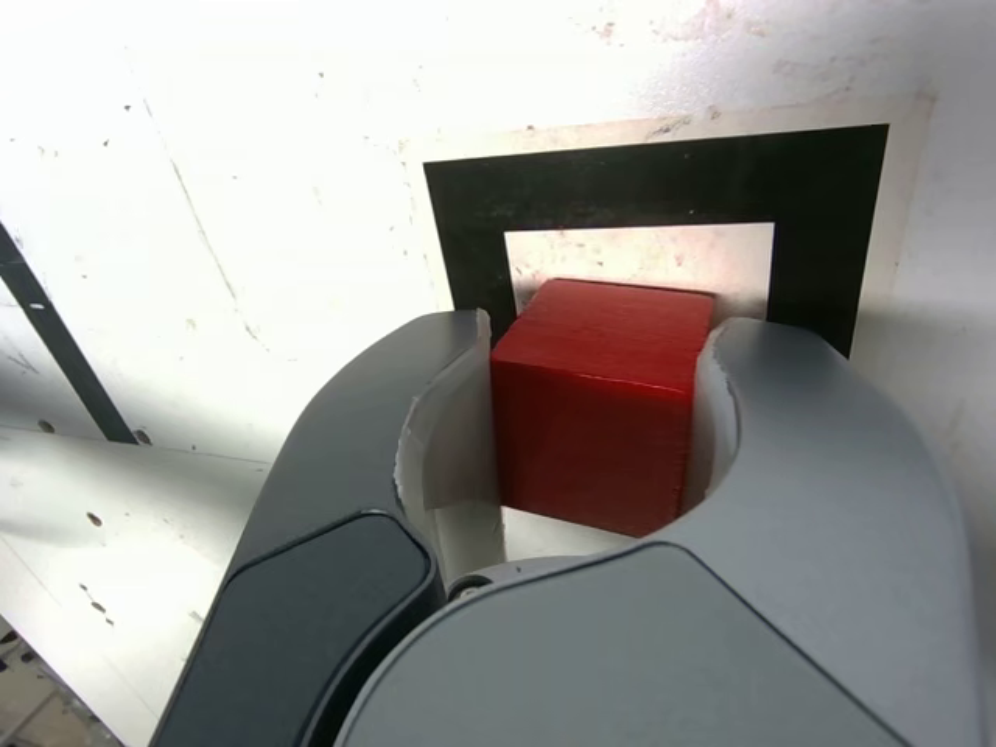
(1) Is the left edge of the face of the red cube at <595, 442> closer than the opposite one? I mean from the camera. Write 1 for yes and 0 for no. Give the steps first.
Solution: Normal (right, down, forward): x=-0.33, y=0.47, z=-0.82
Result: 0
